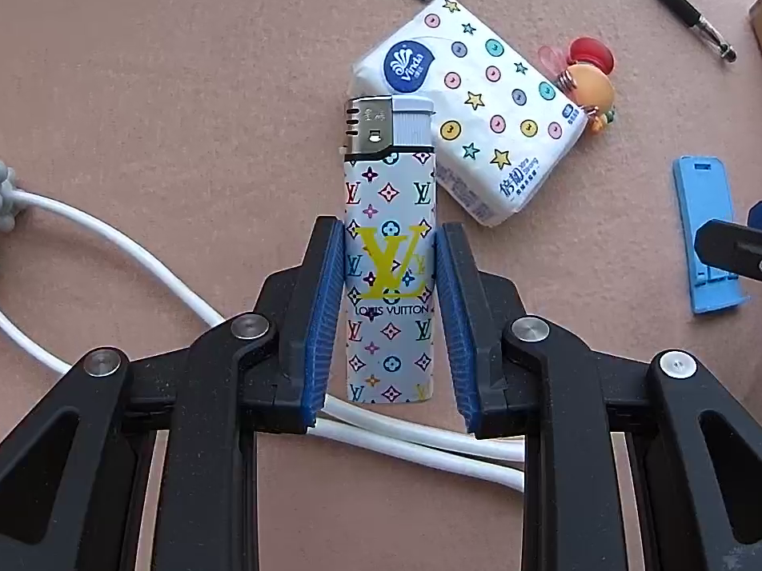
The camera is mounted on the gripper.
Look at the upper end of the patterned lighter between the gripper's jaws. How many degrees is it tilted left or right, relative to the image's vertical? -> 1° left
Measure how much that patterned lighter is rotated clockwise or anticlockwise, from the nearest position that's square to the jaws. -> 2° anticlockwise
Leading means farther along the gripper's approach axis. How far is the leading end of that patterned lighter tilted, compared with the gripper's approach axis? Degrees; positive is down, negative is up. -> -63
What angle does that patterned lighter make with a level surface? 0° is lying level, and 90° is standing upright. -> 14°
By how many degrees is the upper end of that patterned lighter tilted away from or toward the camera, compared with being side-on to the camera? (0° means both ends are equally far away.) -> 6° toward
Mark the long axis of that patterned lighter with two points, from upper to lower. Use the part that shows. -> (384, 95) and (392, 403)
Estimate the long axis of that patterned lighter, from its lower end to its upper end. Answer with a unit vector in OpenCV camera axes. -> (-0.02, -0.99, -0.16)
